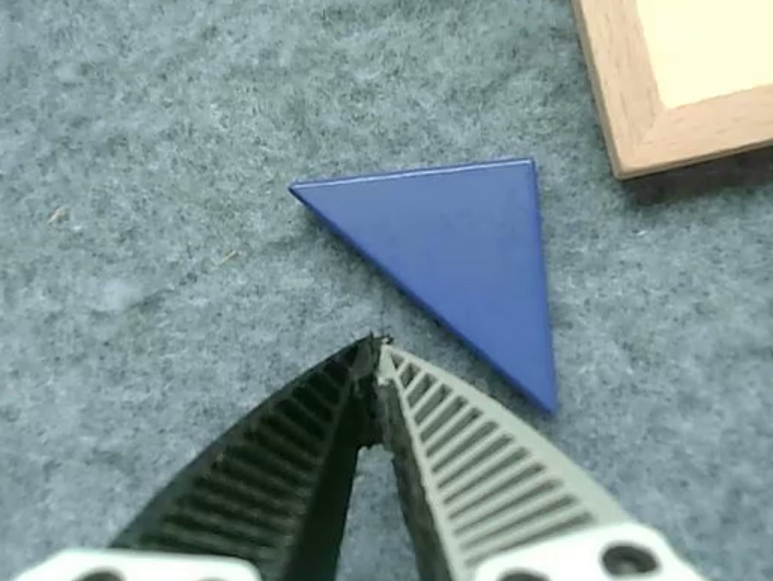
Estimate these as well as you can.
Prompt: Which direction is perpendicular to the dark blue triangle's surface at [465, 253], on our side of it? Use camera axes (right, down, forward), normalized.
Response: x=-0.18, y=-0.02, z=-0.98

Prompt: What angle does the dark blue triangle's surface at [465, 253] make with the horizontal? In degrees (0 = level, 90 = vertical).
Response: 2°

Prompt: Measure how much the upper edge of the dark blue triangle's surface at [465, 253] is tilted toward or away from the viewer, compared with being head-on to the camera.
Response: away by 4°

